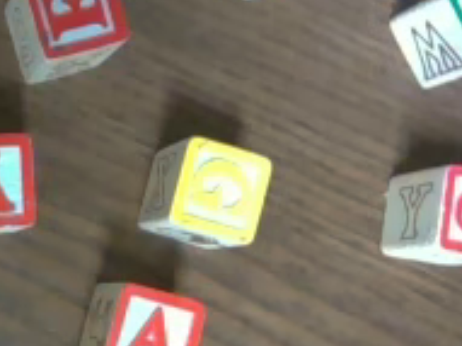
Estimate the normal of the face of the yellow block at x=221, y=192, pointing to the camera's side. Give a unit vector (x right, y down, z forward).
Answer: [0.42, -0.11, -0.90]
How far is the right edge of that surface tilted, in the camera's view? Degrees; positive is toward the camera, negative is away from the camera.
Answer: -25
